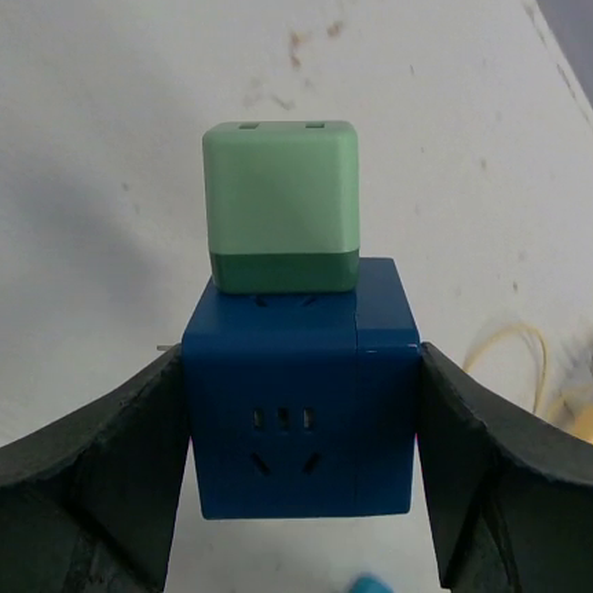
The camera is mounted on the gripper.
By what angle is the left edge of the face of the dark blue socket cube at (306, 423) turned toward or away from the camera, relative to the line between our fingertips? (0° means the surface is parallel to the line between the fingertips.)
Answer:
toward by 2°
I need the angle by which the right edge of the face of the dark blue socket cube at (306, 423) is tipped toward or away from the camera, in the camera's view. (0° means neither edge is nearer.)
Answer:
0°
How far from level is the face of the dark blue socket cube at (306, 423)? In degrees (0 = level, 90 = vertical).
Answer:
36°
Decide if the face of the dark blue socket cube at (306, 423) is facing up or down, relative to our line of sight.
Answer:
down
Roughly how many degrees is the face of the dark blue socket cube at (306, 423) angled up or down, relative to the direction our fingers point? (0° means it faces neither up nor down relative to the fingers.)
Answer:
up by 30°
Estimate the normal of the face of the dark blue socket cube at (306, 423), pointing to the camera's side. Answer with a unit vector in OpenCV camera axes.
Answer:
(-0.03, 0.37, -0.93)
